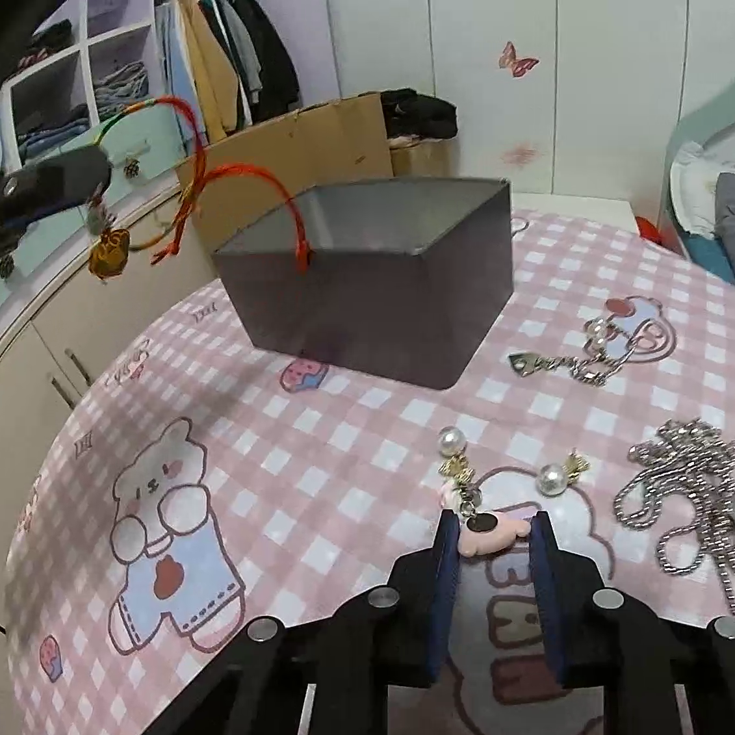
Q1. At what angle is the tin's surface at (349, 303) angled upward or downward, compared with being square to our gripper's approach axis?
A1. 36° down

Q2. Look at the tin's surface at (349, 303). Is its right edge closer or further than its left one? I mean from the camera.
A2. closer

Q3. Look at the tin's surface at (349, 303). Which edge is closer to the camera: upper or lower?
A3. upper

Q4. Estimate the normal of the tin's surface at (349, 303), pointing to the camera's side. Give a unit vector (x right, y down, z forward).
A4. [-0.53, 0.64, -0.55]

